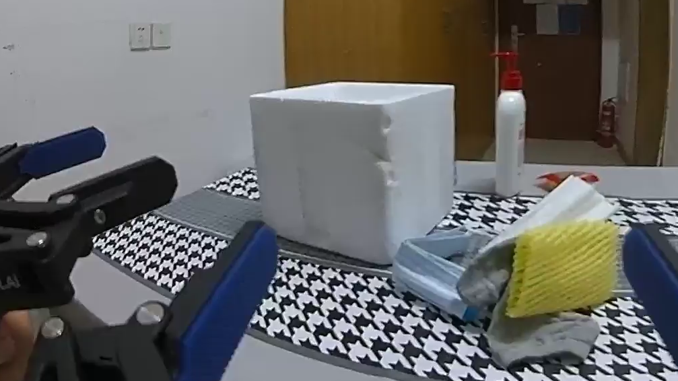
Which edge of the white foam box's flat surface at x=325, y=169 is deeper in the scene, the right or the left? the left edge
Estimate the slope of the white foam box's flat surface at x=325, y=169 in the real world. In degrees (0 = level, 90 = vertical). 89 degrees
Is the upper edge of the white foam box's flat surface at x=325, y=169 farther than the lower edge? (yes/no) no
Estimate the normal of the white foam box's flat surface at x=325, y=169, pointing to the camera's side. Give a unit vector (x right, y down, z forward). (-0.56, 0.31, -0.77)
